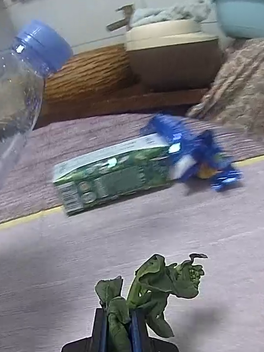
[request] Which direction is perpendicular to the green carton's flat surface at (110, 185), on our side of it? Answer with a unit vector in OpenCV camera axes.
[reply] [0.19, 0.41, -0.89]
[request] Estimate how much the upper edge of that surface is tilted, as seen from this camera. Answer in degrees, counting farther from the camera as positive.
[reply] -26
